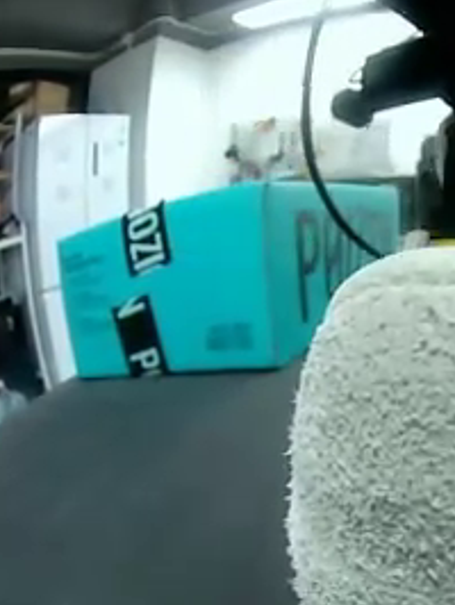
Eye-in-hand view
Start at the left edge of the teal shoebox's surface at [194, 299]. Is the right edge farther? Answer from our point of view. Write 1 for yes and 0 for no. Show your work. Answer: Normal (right, down, forward): [-0.53, 0.22, -0.82]
Result: 0
